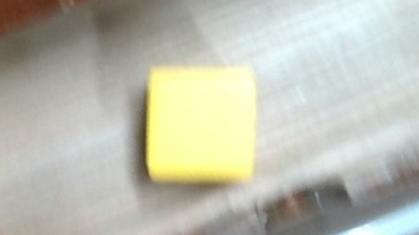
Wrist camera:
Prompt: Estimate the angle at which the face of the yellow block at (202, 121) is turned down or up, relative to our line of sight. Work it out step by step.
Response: Normal (right, down, forward): (0.08, -0.08, -0.99)
Result: up by 4 deg

